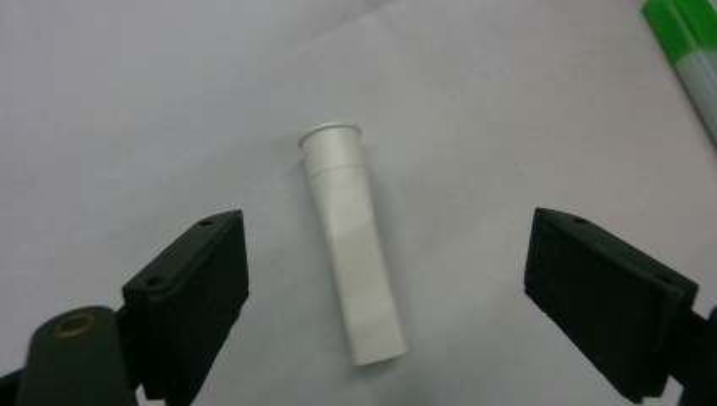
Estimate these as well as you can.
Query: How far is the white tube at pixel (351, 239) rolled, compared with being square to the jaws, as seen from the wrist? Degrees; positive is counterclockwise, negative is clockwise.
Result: 14
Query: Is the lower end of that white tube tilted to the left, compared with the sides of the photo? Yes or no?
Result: no
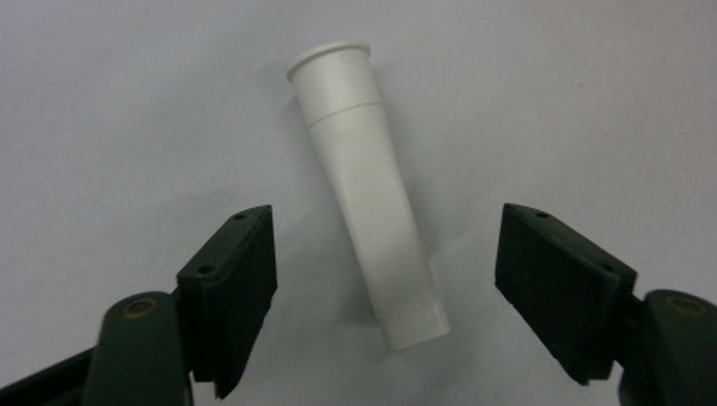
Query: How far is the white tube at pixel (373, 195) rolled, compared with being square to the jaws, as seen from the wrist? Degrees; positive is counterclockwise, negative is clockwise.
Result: 19
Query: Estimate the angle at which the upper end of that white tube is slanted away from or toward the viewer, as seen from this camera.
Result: toward the viewer by 3 degrees
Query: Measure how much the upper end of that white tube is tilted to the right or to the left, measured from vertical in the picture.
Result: to the left by 18 degrees
